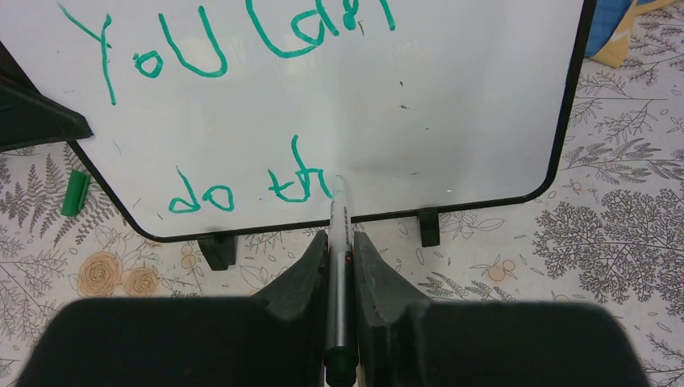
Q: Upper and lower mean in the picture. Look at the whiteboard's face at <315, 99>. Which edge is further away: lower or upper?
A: Lower.
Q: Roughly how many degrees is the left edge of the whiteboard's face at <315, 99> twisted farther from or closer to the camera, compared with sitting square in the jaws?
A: Farther by 1 deg.
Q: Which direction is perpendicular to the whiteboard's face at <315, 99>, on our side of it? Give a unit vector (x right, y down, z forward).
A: x=-0.02, y=0.60, z=-0.80
